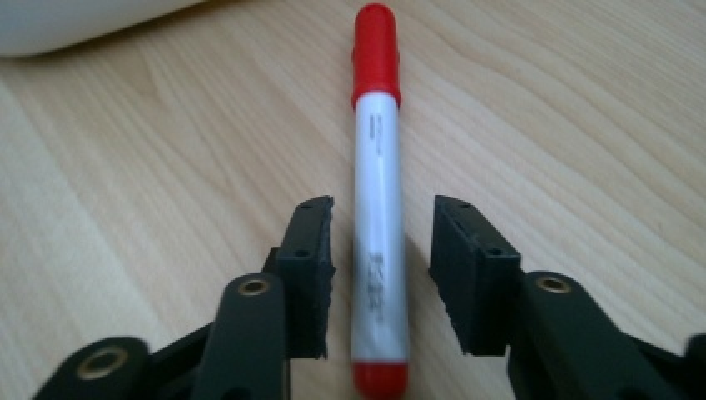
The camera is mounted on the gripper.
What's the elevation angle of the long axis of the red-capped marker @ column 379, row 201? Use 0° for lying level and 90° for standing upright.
3°.

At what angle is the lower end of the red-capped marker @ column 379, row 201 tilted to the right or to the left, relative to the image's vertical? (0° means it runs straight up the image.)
1° to the right.

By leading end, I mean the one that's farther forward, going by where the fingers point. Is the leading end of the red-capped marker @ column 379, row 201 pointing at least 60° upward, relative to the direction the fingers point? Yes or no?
No.

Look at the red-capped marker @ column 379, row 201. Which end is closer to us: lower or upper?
The lower end.

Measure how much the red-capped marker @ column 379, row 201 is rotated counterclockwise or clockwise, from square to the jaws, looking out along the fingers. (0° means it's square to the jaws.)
0°.

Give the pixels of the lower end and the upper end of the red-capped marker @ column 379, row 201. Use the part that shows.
column 383, row 399 and column 373, row 3

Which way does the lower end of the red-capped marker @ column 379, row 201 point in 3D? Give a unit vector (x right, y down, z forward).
[0.00, 0.94, -0.35]

